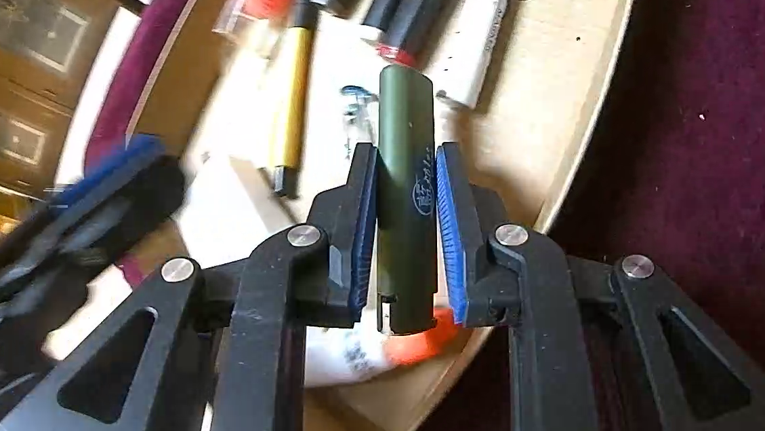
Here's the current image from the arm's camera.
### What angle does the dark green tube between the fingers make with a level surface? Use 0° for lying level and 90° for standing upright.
4°

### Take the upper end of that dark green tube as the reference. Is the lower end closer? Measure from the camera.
Yes

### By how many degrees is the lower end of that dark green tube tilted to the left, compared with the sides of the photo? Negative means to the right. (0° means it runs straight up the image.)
-1

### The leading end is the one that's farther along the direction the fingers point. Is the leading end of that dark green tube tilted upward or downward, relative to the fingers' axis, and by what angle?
44° up

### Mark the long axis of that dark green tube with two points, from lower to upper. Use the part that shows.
[408, 334] and [405, 64]

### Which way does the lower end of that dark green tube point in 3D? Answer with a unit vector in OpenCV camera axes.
x=-0.01, y=0.99, z=-0.15

